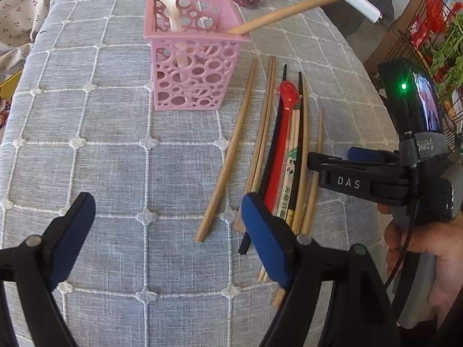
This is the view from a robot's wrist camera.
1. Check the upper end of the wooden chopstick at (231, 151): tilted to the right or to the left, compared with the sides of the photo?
Right.
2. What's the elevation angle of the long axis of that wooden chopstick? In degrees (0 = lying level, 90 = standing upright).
1 deg.
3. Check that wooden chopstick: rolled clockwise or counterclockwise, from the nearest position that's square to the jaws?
CW.
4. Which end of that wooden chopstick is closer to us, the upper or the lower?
Lower.
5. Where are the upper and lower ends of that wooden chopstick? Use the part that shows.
(255, 57) and (198, 242)
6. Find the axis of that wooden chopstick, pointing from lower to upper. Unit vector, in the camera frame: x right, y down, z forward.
(0.27, -0.88, 0.38)
